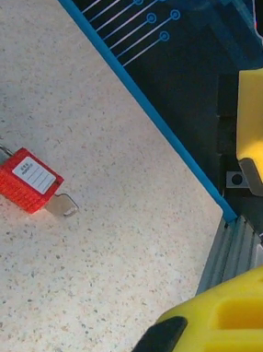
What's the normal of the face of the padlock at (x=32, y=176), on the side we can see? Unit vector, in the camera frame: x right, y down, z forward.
[0.66, -0.52, -0.55]
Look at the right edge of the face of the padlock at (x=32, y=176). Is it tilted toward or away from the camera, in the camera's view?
away
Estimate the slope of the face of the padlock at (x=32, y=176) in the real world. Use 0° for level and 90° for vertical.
4 degrees
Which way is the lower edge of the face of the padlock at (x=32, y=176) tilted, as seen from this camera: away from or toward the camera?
toward
